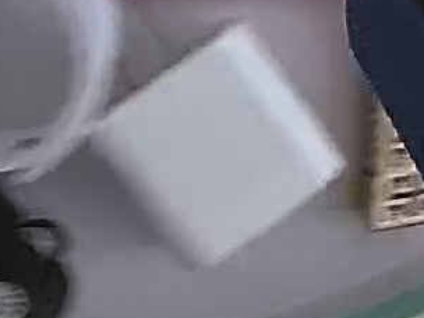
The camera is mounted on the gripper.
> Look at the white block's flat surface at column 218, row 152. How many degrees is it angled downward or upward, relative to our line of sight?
down by 7 degrees
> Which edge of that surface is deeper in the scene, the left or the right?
right
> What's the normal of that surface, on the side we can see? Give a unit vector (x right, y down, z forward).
(0.20, 0.13, -0.97)
